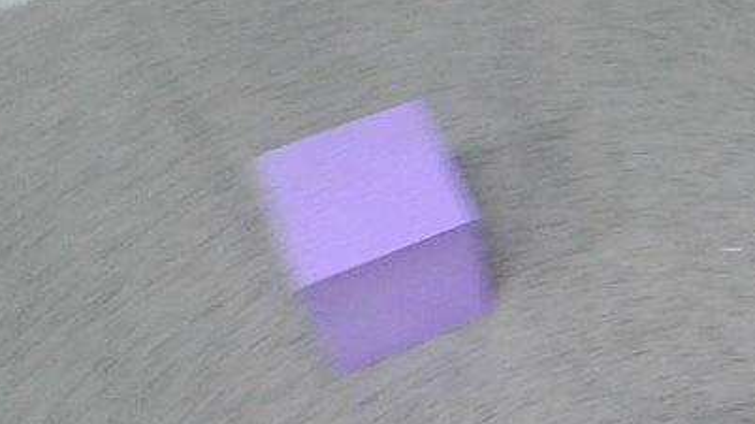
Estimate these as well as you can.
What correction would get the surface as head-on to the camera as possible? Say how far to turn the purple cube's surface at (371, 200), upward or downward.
turn it 39° down
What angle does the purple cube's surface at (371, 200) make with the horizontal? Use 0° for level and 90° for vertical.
1°
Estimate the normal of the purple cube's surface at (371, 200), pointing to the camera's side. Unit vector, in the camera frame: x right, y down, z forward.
x=-0.23, y=-0.60, z=-0.76
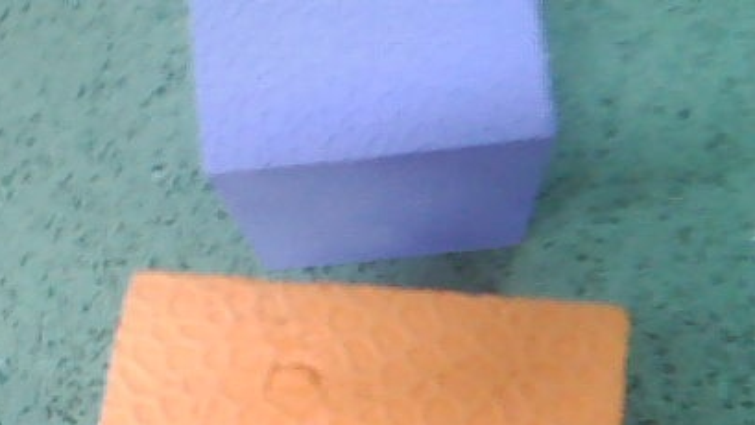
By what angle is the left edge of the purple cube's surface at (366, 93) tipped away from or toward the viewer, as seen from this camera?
6° away
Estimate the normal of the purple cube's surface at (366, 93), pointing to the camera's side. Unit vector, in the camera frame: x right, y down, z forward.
x=-0.08, y=-0.35, z=-0.94
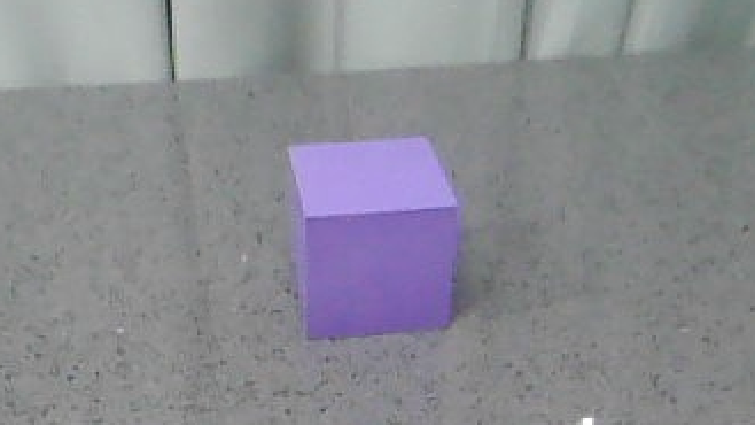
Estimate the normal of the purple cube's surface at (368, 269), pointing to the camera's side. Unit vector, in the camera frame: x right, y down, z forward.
x=0.15, y=0.50, z=-0.85
